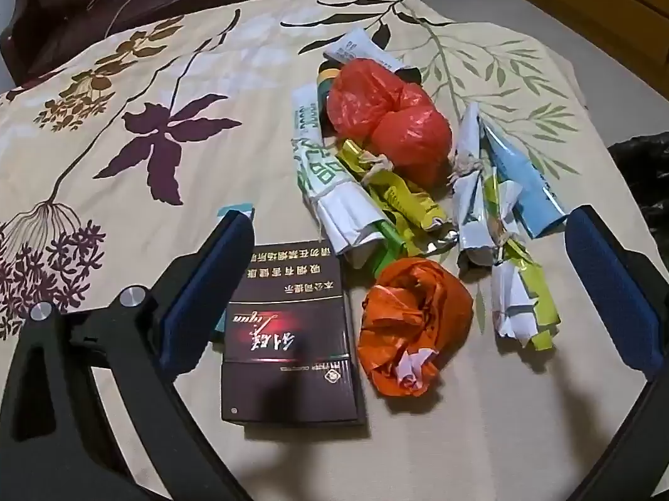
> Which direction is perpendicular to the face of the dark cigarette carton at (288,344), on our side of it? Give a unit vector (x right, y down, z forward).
(-0.18, -0.51, -0.84)
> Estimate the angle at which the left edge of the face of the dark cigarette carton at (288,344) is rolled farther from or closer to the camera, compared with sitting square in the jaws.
3° farther
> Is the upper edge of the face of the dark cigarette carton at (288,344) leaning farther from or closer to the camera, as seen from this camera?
Farther
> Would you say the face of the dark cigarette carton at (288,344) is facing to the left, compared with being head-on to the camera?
Yep
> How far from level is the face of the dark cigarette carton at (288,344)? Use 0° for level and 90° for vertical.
0°
